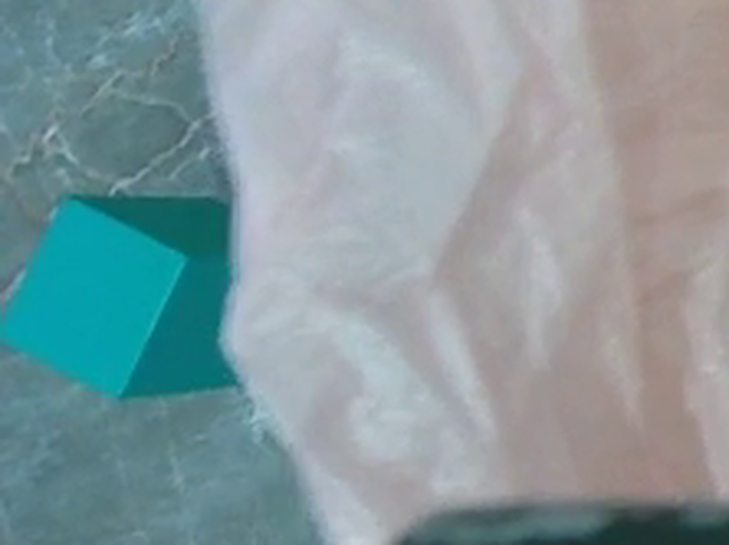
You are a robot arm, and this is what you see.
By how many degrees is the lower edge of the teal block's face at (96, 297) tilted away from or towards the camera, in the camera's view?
Away by 2°.
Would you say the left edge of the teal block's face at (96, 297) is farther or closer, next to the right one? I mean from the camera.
Farther.
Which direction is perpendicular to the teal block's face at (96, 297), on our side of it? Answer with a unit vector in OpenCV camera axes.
x=-0.64, y=0.02, z=-0.77
